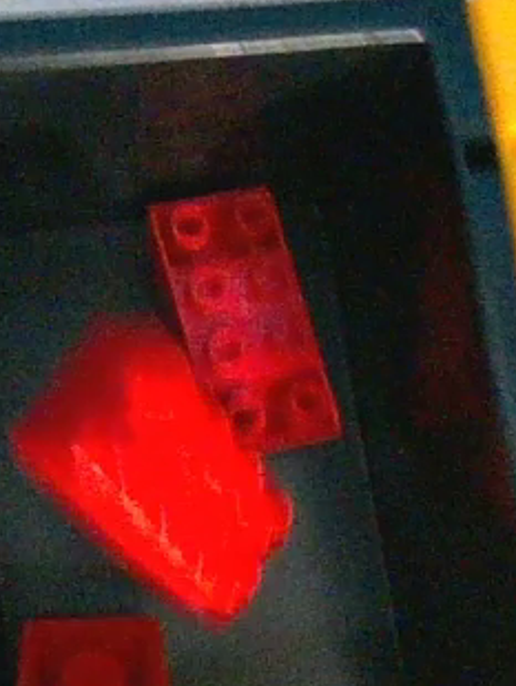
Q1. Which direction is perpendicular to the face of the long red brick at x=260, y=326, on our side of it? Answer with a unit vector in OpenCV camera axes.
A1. [0.17, -0.27, -0.95]

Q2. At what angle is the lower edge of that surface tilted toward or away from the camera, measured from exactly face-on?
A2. Toward by 17 degrees.

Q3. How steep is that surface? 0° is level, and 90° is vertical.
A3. 1 degree.

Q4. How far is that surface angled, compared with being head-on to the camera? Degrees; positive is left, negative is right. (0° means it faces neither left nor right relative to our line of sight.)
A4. -10

